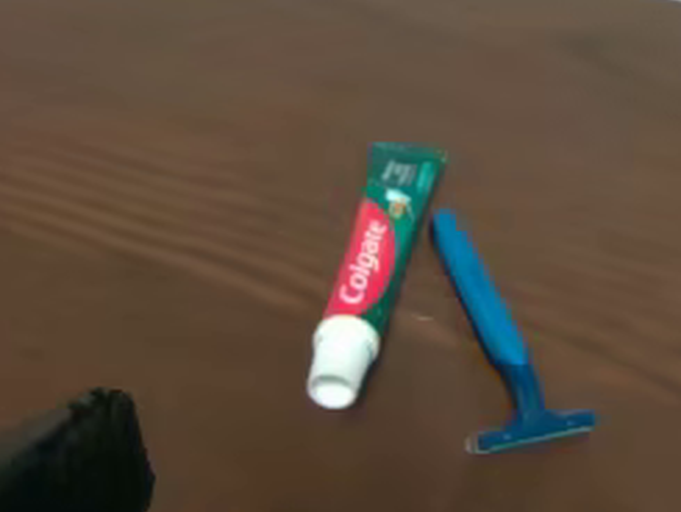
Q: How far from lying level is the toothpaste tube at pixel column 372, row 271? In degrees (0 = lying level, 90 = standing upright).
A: 2 deg.
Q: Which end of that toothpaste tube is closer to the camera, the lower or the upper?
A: Lower.
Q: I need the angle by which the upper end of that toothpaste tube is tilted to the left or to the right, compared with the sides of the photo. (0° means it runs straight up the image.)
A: Right by 18 deg.
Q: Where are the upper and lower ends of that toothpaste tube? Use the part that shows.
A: column 414, row 143 and column 327, row 407
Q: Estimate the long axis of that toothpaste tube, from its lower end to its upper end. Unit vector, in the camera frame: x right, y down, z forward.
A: x=0.23, y=-0.62, z=0.75
